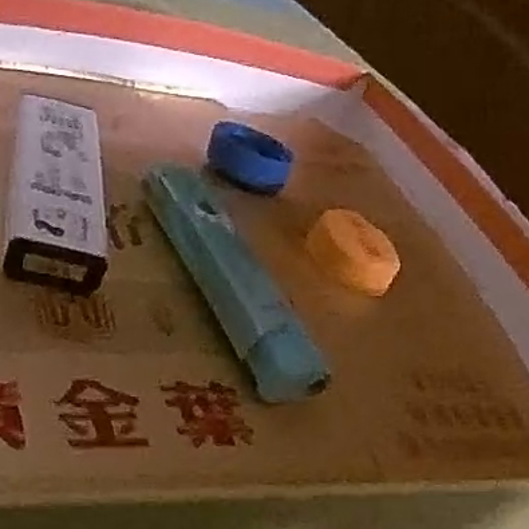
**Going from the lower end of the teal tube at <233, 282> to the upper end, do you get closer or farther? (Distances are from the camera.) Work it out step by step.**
Ends: upper <157, 166>; lower <302, 402>
Axis, lower to upper (right, down, forward): x=-0.45, y=-0.68, z=0.58
Result: Farther

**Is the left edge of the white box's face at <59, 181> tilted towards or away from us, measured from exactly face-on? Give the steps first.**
Normal (right, down, forward): x=0.46, y=-0.73, z=-0.51
Result: Towards

